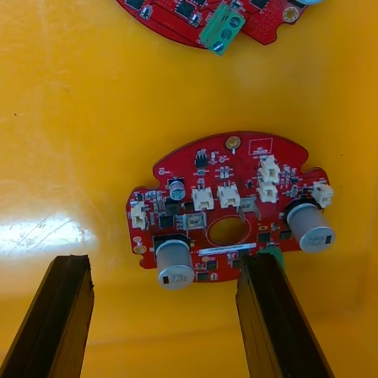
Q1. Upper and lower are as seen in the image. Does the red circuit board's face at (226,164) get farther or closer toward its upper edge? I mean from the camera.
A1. Closer

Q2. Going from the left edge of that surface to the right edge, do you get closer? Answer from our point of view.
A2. No

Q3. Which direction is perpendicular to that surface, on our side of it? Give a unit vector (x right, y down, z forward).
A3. x=0.16, y=0.64, z=-0.75

